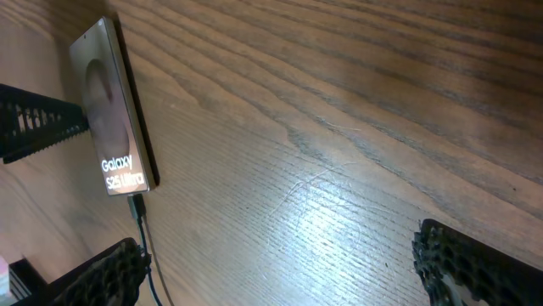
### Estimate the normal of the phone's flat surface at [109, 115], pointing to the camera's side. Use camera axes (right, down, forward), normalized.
x=-0.52, y=0.18, z=-0.83

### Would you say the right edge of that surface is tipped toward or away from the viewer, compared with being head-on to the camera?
Toward the viewer.

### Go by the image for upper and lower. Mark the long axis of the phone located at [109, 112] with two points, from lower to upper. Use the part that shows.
[131, 195] and [85, 17]

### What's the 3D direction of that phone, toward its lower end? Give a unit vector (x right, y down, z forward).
x=0.23, y=0.97, z=0.07

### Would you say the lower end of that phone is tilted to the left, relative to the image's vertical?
No.

